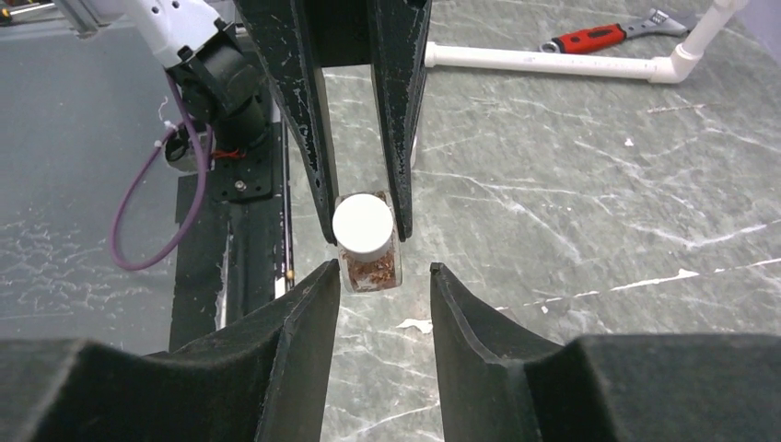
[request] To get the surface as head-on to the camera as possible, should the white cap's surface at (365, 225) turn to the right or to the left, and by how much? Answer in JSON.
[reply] {"turn": "right", "degrees": 6}
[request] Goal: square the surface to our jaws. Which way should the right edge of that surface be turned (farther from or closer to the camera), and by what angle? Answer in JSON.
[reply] {"turn": "farther", "degrees": 1}
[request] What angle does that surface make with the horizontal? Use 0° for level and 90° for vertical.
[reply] 16 deg
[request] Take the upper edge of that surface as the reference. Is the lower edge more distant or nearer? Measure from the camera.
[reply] Nearer
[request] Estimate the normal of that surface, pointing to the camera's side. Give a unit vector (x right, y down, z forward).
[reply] x=-0.05, y=-0.19, z=-0.98
